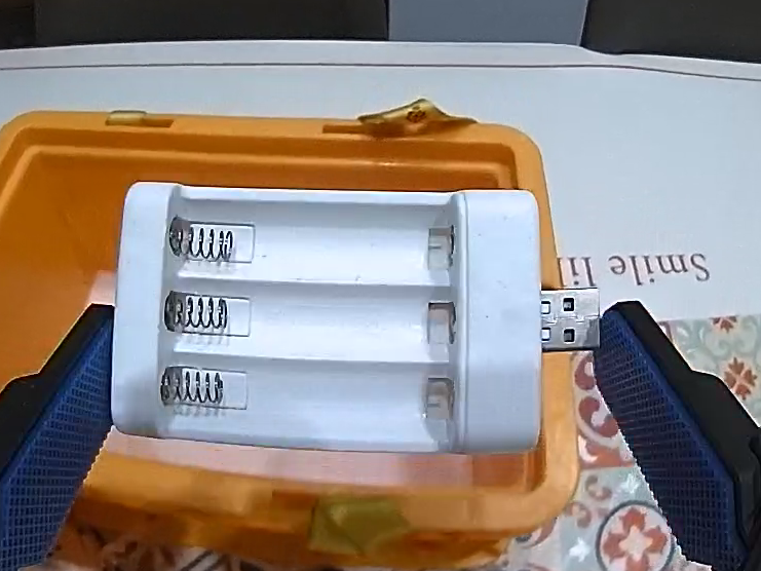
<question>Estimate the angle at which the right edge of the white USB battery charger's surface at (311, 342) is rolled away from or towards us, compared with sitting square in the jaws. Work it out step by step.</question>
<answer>Normal (right, down, forward): x=0.04, y=-0.14, z=-0.99
Line between the fingertips: x=1.00, y=0.00, z=0.03
Result: 0 deg</answer>
